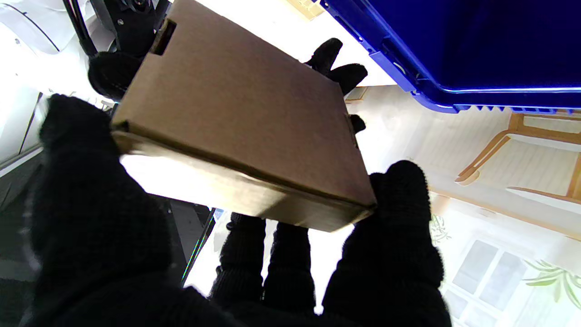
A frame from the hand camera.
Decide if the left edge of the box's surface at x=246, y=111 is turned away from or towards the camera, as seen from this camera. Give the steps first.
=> Normal (right, down, forward): x=0.48, y=-0.58, z=-0.66
Result: towards
